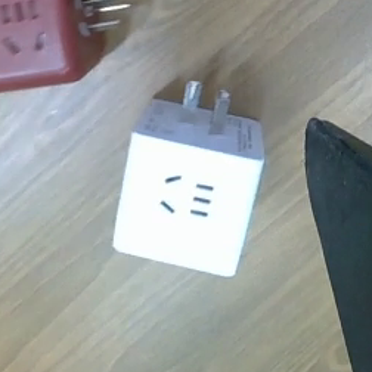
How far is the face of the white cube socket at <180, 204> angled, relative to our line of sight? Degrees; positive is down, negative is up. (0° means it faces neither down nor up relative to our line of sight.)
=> 24
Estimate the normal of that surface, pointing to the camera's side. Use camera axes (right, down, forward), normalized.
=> x=-0.10, y=0.37, z=-0.92
